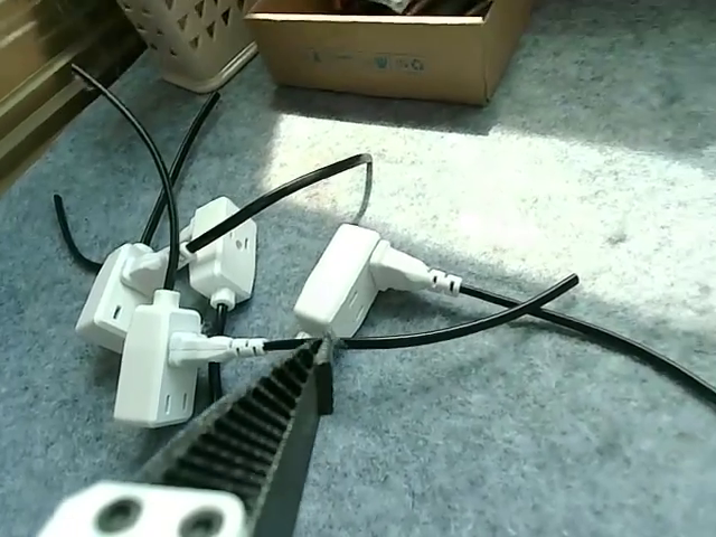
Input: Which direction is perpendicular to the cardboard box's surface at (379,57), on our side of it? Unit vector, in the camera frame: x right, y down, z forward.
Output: [-0.42, 0.81, -0.41]
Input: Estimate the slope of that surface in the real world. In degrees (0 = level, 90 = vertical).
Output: 90 deg
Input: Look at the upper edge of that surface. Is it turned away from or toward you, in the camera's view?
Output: Toward me
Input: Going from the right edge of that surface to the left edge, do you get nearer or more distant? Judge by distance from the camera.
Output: More distant
